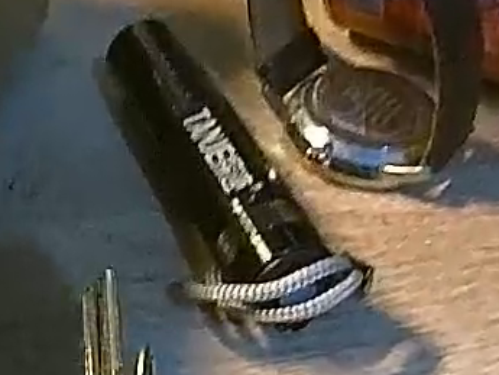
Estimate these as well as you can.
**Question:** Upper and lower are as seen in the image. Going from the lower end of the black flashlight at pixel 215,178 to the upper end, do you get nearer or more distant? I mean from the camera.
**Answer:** more distant

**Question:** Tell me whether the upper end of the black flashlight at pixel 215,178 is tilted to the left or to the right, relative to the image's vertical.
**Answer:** left

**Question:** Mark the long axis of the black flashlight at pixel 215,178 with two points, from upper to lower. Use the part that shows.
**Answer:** 125,27 and 303,331

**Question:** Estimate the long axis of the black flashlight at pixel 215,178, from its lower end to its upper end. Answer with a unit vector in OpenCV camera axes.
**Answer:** [-0.38, -0.62, 0.69]

